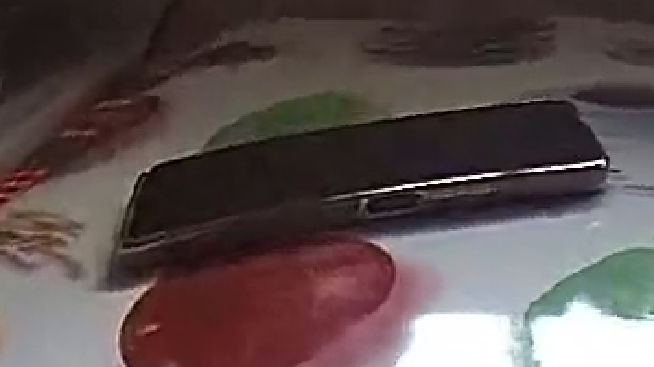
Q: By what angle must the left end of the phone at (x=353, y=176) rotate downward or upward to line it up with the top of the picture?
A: turn it up by 10 degrees
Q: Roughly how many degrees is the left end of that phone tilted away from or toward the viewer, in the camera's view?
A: toward by 1 degree
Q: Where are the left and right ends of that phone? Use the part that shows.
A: (x=105, y=233) and (x=606, y=144)
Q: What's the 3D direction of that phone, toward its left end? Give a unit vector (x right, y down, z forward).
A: x=-0.99, y=0.13, z=0.01
